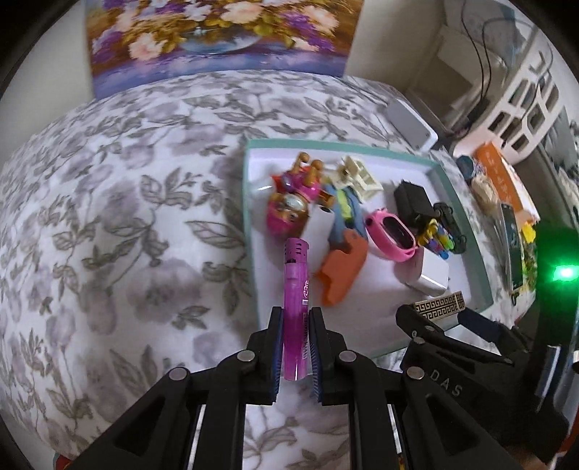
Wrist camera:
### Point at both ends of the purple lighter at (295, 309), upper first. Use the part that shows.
(297, 238) and (294, 380)

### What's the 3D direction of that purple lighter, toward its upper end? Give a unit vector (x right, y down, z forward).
(0.03, -0.96, 0.27)

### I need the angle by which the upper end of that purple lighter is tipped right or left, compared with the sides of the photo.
Right by 1°

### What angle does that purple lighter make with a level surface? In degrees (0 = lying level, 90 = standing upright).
11°

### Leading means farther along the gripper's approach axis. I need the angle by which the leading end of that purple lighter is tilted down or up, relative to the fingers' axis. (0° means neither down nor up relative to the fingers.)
Up by 64°

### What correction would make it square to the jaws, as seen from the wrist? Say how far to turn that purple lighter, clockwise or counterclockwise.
Turn it counterclockwise by 1°

